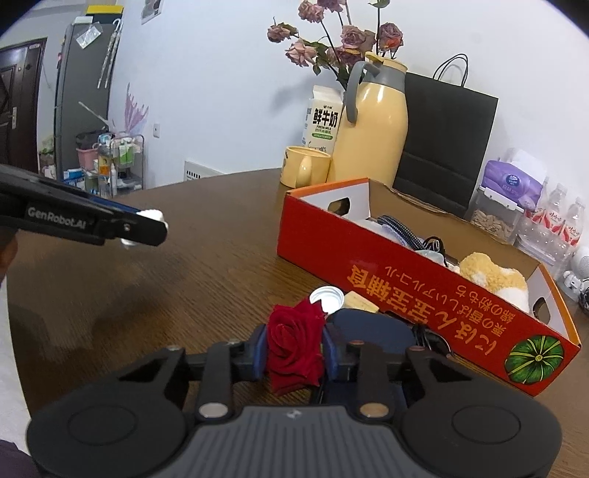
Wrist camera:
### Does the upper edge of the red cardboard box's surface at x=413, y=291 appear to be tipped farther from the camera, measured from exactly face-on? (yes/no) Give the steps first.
Normal (right, down, forward): [-0.59, 0.31, -0.74]
Result: no

